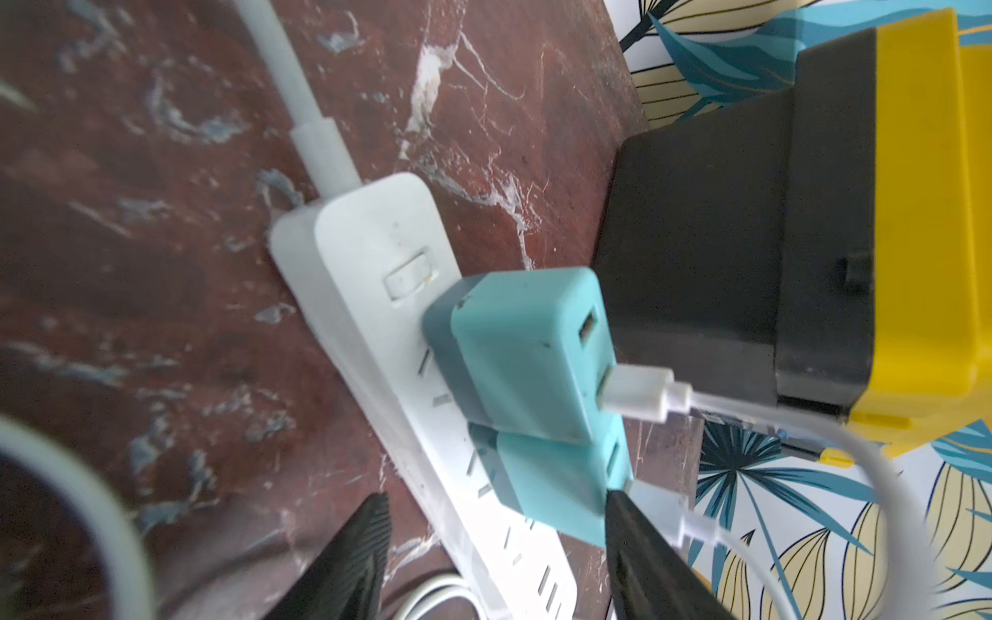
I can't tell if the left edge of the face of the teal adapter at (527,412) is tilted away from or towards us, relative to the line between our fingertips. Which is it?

Away from us

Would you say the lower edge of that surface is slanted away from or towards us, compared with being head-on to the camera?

Away from us

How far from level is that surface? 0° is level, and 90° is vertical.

83 deg

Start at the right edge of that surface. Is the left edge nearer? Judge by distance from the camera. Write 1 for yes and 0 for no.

0

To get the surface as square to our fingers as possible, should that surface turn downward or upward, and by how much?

Turn it upward by 9 deg

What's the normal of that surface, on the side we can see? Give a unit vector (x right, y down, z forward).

[-0.49, 0.51, -0.71]

